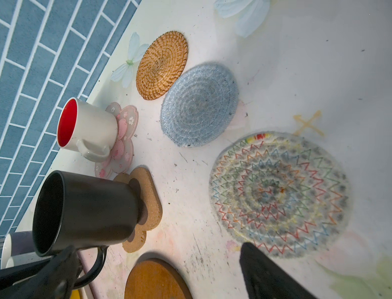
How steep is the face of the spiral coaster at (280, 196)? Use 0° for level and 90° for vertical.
2°
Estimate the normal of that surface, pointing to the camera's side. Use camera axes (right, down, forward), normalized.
(-0.49, -0.19, -0.85)
